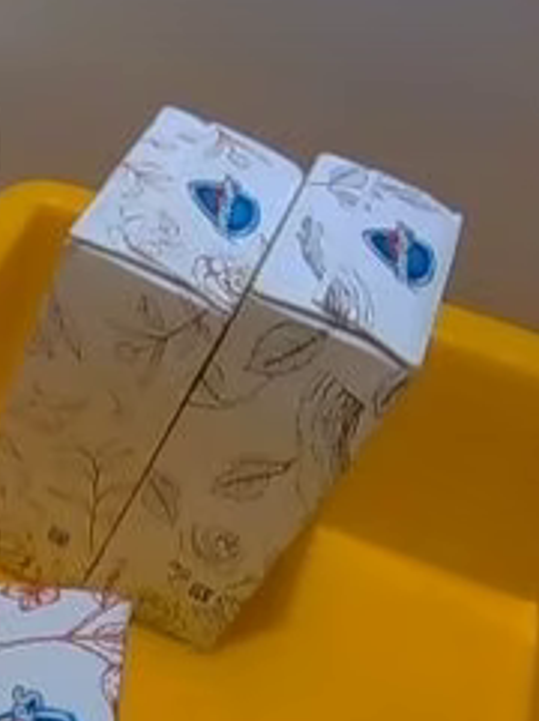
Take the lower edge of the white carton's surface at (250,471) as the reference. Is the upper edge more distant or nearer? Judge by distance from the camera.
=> Nearer
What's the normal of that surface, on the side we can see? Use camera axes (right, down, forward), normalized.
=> (-0.19, 0.54, -0.82)
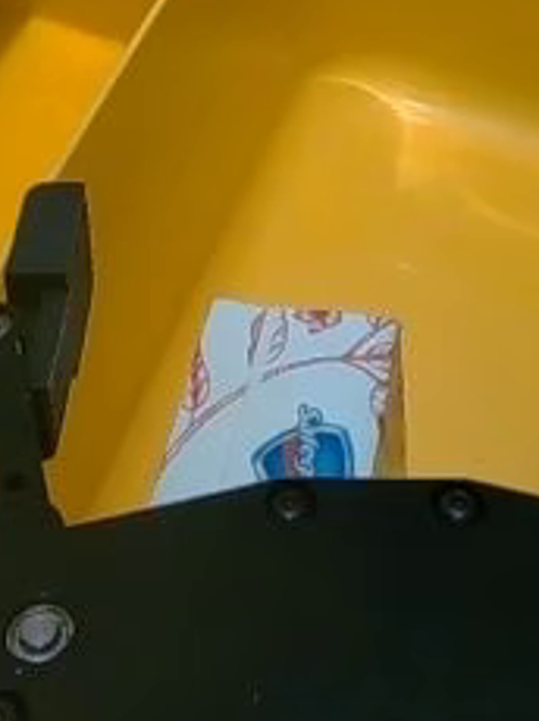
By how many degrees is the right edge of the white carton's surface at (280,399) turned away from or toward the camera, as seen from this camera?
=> 0°
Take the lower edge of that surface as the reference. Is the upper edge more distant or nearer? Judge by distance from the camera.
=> More distant
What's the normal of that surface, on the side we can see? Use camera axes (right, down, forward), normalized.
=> (-0.01, -0.48, -0.88)
